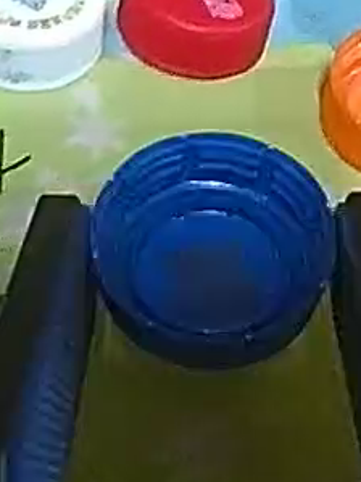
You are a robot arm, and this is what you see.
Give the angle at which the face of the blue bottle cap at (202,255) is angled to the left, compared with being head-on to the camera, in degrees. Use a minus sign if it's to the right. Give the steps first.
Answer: Normal (right, down, forward): (0.10, -0.22, -0.97)
Result: -7
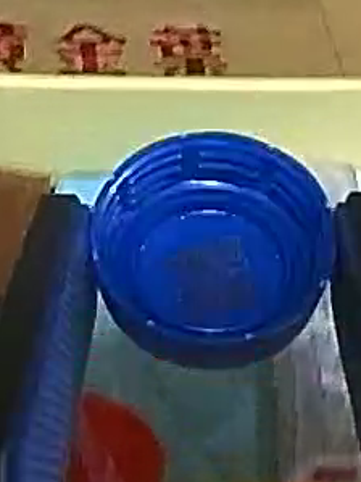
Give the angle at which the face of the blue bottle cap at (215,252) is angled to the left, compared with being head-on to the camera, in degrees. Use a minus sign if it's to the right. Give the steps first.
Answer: Normal (right, down, forward): (0.01, -0.16, -0.99)
Result: -2
